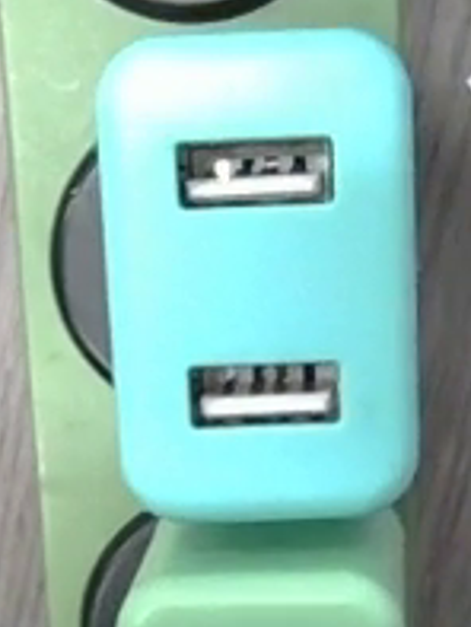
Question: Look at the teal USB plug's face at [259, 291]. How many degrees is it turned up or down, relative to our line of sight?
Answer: Down by 5°.

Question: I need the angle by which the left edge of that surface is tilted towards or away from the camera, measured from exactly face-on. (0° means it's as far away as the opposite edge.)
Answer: Away by 4°.

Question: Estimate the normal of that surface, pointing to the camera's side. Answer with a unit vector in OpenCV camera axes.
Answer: [-0.08, 0.10, -0.99]

